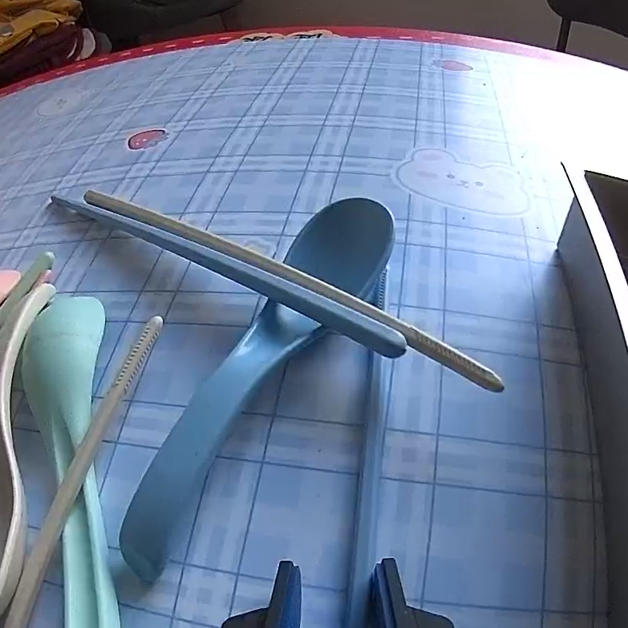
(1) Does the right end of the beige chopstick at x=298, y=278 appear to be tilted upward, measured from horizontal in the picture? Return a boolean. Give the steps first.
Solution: Ends: right x=505, y=384; left x=84, y=193
Result: False
